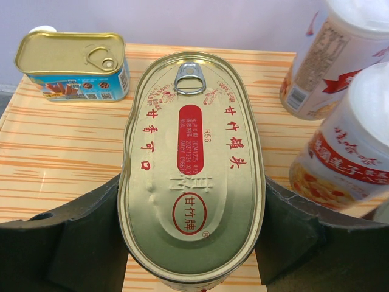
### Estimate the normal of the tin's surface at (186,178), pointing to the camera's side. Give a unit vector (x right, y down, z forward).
x=0.03, y=-0.50, z=-0.87

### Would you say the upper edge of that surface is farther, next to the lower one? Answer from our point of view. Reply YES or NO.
YES

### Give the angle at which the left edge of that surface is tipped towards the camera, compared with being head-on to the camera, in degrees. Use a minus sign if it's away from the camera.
0

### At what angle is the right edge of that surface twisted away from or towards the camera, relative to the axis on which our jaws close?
Away from the camera by 1 degree.

